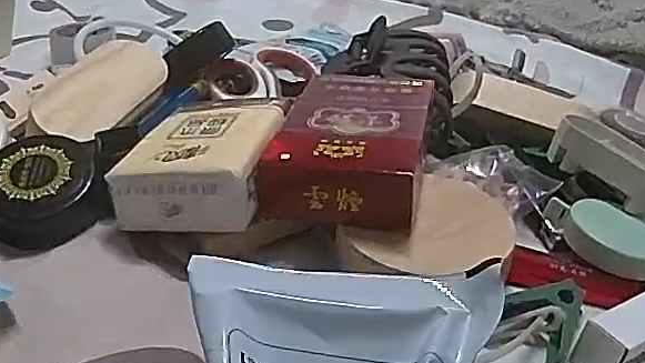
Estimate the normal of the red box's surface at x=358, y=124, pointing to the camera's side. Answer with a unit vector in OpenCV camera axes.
[-0.04, -0.87, -0.50]
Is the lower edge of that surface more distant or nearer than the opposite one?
nearer
